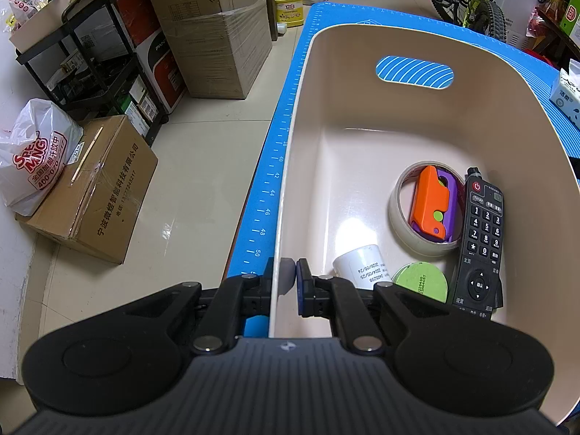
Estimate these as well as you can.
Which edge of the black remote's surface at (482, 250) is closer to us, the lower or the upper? Lower.
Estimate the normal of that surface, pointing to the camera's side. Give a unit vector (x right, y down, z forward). x=0.00, y=-0.32, z=-0.95
